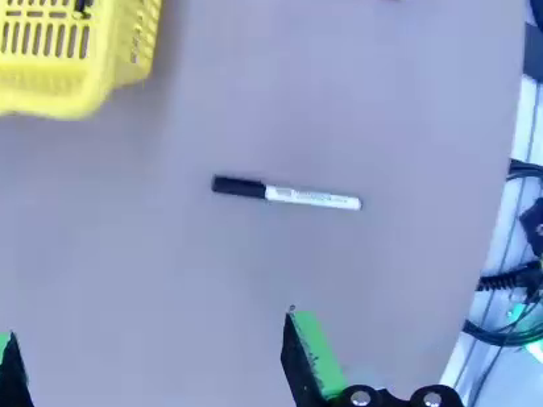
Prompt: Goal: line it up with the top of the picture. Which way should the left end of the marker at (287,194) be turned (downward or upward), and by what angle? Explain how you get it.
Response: Ends: left (212,184); right (361,205)
Result: turn it 8 degrees downward

